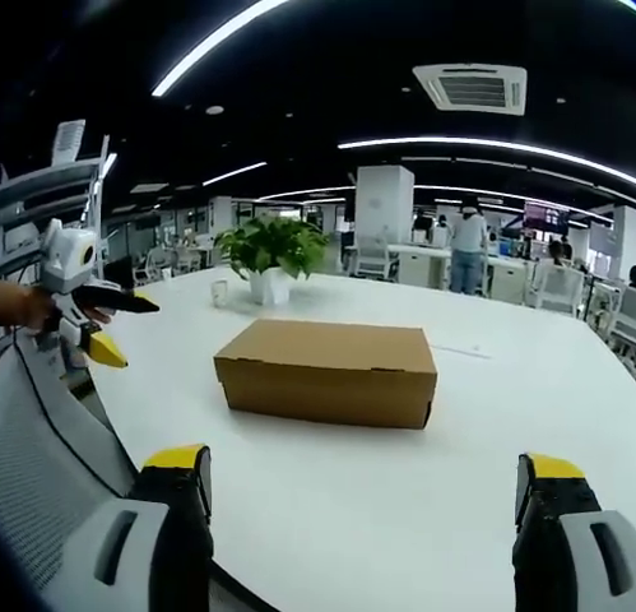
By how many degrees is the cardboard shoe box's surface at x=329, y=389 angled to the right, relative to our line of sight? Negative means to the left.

-13

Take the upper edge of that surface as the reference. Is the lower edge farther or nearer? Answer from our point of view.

Farther.

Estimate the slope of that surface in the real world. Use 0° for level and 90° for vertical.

89°.

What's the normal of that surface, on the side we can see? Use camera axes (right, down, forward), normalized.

(-0.23, 0.30, -0.93)

